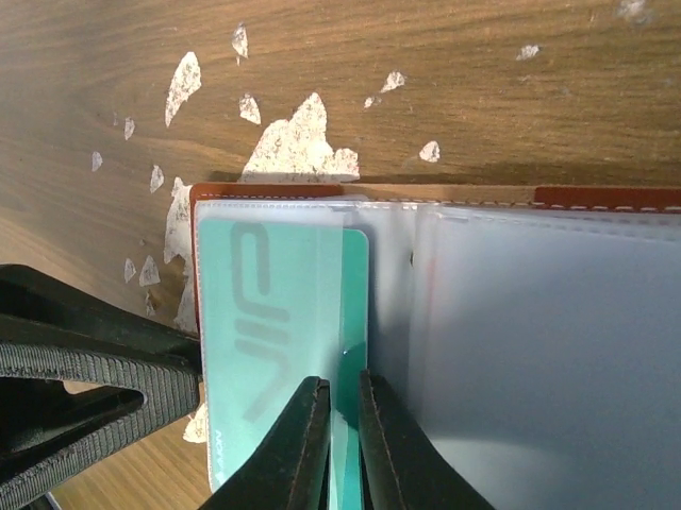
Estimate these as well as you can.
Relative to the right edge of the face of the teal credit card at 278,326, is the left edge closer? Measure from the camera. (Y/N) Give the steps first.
Normal (right, down, forward): x=-0.59, y=0.11, z=-0.80
Result: N

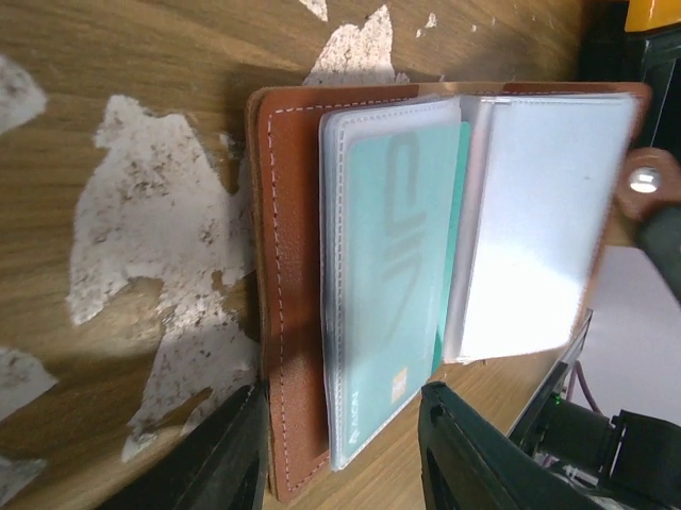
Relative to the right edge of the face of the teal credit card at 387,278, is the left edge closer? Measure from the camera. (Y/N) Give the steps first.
Normal (right, down, forward): x=0.77, y=0.24, z=-0.59
Result: Y

